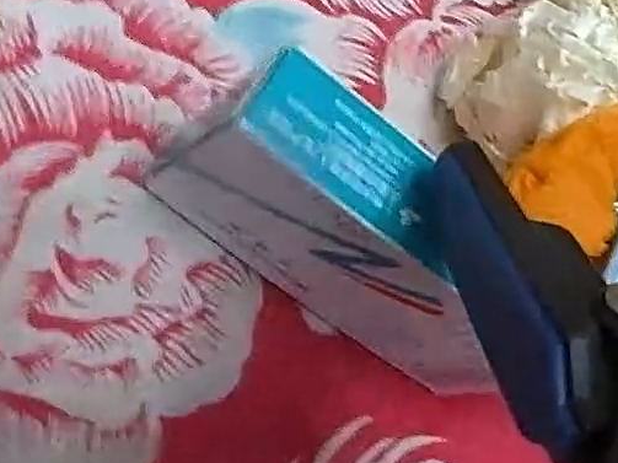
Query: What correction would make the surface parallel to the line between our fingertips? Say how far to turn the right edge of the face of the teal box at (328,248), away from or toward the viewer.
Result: Turn it away from the viewer by 29°.
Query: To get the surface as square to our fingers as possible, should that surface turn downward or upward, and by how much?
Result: Turn it up by 27°.
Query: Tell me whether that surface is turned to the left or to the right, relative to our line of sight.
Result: Left.
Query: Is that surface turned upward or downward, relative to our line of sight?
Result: Down.
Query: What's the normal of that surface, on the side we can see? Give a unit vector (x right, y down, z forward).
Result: [-0.41, 0.79, -0.45]
